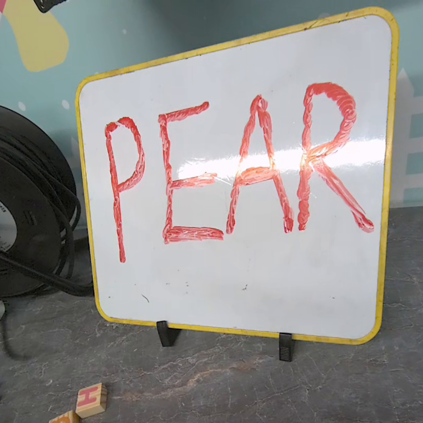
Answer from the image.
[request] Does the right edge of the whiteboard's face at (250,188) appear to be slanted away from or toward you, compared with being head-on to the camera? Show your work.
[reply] Normal (right, down, forward): x=-0.38, y=-0.01, z=-0.92
Result: toward
